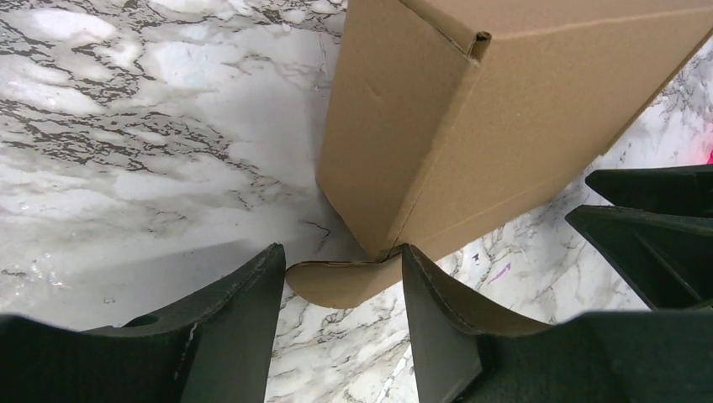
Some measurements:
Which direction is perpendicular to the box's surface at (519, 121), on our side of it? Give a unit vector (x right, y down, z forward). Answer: [0.55, 0.69, -0.47]
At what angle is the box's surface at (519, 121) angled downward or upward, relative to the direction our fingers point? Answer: downward by 7 deg
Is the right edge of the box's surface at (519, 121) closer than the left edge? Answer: no
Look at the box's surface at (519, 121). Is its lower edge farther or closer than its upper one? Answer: farther
